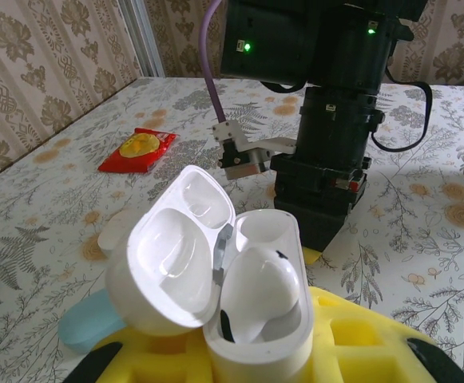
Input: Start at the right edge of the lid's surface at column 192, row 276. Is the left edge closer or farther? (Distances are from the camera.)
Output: closer
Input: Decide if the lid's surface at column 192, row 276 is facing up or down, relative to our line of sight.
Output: up
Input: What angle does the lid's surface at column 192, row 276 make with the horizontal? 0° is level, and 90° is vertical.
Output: 48 deg
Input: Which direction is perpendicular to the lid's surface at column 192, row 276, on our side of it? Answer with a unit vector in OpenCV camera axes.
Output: x=0.63, y=-0.60, z=-0.49
